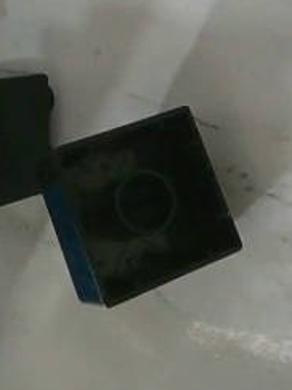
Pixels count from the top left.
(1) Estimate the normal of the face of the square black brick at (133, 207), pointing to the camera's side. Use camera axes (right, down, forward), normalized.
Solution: x=0.30, y=0.00, z=-0.95
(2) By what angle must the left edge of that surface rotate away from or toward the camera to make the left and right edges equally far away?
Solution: Turn it 17° away from the camera.
